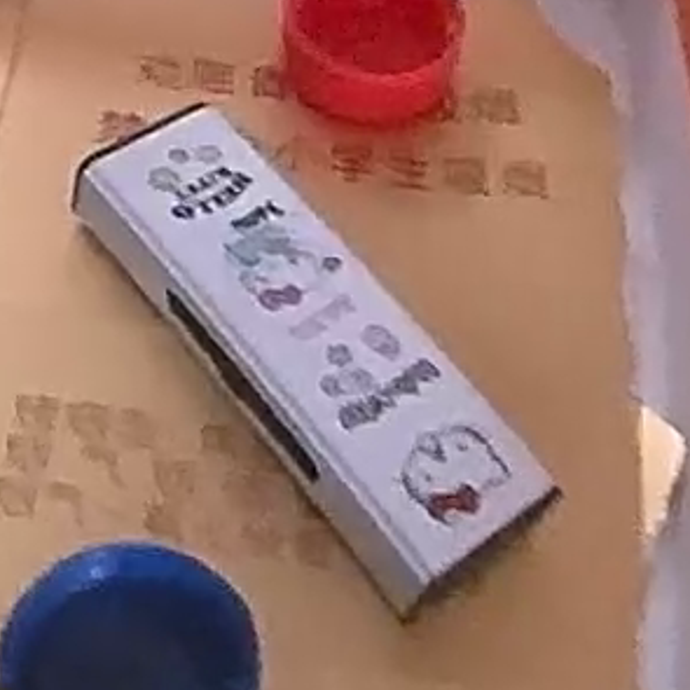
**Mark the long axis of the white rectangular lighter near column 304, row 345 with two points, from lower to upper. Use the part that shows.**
column 480, row 567 and column 118, row 127

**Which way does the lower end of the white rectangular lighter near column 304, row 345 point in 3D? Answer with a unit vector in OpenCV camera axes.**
x=0.62, y=0.71, z=-0.32

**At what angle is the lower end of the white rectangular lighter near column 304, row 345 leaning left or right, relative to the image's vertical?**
Right by 39°.

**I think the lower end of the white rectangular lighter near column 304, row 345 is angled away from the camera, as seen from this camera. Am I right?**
No.

